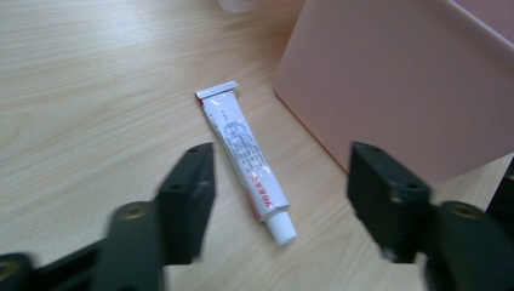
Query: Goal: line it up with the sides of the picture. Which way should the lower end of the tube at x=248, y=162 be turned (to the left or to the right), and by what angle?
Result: Turn it left by 27 deg
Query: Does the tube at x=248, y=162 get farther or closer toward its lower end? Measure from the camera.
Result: Closer
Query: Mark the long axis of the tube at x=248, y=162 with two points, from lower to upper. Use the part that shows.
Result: x=289, y=241 and x=209, y=85
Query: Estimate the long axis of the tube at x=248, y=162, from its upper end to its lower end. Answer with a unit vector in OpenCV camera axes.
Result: (0.43, 0.78, -0.46)
